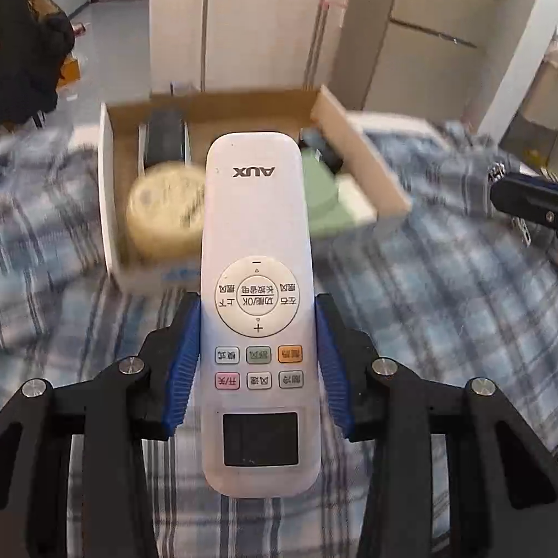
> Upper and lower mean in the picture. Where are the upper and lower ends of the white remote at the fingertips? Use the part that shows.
(257, 132) and (259, 497)
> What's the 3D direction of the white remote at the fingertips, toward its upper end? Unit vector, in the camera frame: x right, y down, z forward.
[-0.03, -0.97, 0.26]
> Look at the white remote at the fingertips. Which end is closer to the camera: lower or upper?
The lower end.
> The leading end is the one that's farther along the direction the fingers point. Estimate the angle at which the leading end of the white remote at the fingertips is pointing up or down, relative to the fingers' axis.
49 degrees up.
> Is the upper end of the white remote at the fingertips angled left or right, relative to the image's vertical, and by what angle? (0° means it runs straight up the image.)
0 degrees.
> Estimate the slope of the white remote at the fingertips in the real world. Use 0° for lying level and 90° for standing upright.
15 degrees.
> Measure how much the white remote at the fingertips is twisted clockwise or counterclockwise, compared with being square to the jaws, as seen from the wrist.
0 degrees.
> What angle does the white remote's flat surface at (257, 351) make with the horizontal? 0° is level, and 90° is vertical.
17 degrees.
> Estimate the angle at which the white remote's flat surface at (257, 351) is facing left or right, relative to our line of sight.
0 degrees.
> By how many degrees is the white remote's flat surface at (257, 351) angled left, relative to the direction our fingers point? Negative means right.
1
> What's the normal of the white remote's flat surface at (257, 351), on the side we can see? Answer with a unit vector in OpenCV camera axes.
[0.06, -0.25, -0.97]
